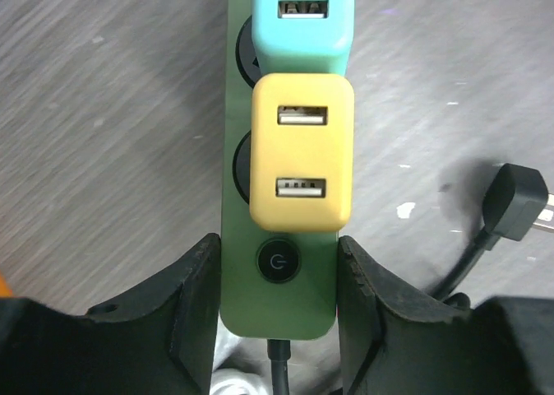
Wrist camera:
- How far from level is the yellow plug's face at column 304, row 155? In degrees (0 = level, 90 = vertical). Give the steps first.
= Normal (right, down, forward): (-0.04, 0.00, -1.00)
Up: (0.07, 0.24, -0.97)
Result: 15 degrees
